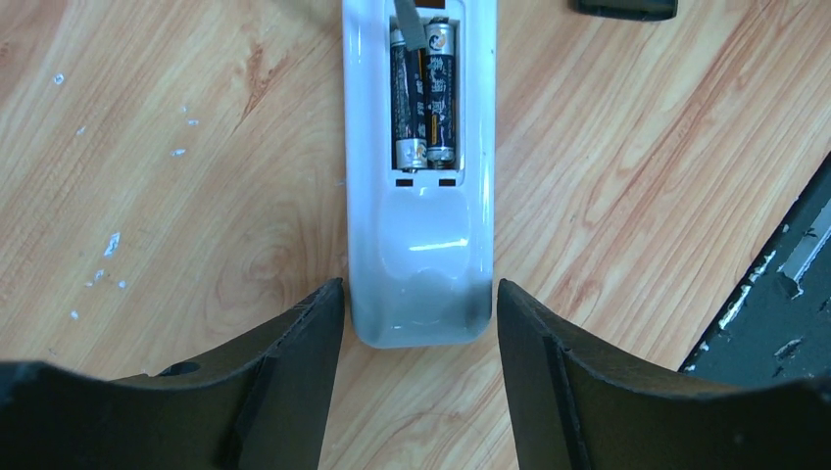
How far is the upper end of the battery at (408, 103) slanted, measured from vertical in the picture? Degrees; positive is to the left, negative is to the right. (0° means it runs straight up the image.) 2
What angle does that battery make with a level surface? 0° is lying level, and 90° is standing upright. 1°
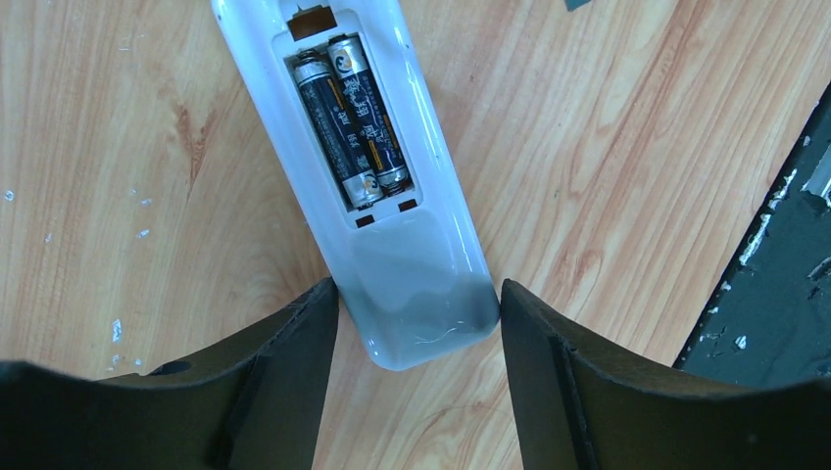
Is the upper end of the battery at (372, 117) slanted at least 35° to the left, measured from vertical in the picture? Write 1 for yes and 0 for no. 0
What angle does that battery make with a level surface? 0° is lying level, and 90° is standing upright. 1°
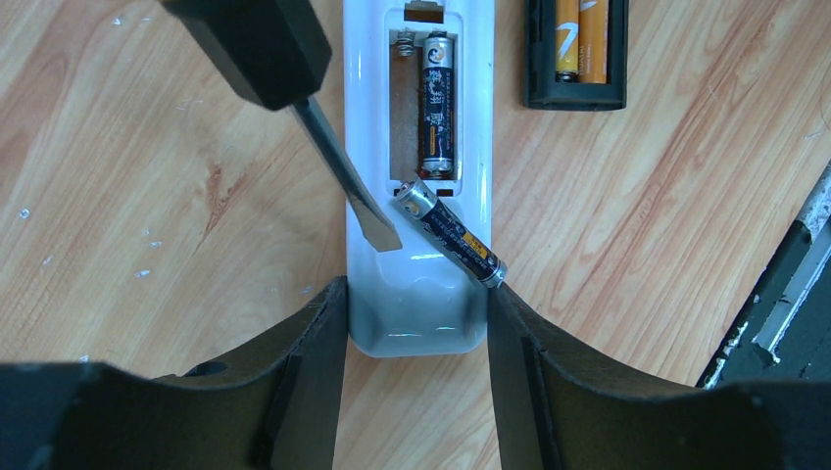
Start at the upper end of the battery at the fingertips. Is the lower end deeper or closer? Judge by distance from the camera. Deeper
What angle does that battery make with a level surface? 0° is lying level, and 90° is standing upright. 4°
